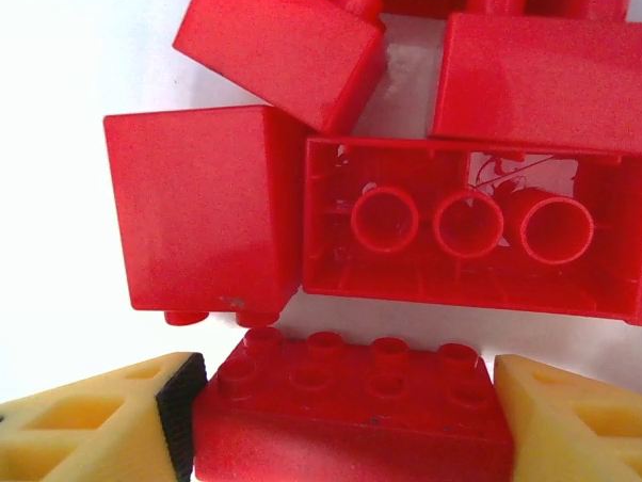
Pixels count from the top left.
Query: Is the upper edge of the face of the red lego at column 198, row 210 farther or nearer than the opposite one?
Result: Nearer.
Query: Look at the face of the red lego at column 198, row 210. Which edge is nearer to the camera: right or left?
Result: Right.
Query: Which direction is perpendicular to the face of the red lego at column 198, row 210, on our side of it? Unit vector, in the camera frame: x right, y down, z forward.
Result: (-0.20, 0.22, -0.96)
